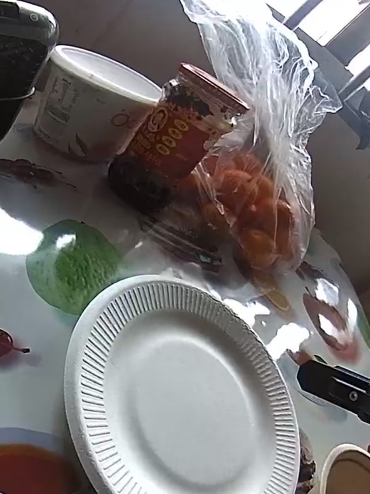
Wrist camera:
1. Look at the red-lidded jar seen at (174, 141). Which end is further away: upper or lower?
The lower end.
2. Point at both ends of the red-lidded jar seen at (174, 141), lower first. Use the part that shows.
(123, 199) and (226, 86)
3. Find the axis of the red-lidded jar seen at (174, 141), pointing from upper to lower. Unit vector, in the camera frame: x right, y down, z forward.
(-0.65, 0.62, 0.44)
